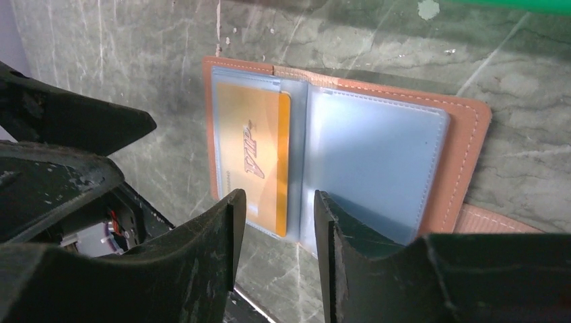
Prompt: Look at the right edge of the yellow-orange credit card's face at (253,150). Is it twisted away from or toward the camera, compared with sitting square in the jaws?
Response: Toward.

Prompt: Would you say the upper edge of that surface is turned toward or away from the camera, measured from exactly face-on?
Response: Toward.

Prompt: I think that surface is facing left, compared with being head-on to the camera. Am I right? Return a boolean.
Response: True

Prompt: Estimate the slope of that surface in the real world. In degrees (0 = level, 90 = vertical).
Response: 1°.

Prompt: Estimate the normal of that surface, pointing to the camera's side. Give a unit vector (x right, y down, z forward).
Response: (-0.63, 0.29, -0.72)

